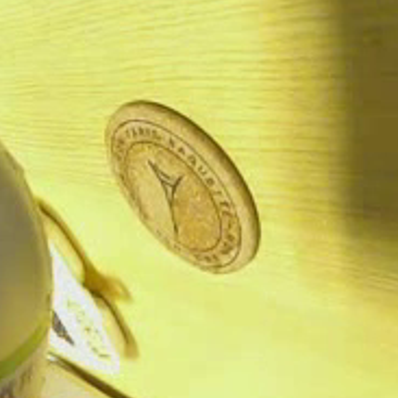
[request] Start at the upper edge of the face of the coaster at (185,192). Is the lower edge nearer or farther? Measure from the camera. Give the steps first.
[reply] Normal (right, down, forward): [-0.69, 0.53, -0.50]
Result: Farther.
